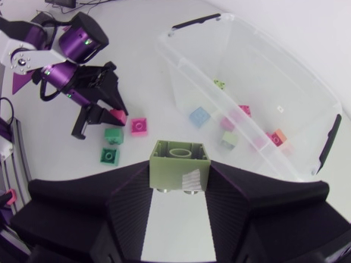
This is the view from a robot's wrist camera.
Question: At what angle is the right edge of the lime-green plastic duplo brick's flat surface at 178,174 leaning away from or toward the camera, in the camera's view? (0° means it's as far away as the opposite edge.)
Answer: toward by 2 degrees

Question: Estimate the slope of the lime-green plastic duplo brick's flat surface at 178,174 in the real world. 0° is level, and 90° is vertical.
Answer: 35 degrees

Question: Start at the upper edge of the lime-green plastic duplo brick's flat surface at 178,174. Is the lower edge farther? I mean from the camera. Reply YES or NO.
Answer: YES

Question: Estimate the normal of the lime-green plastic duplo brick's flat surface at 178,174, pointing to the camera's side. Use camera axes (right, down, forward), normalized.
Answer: [-0.05, 0.17, -0.98]

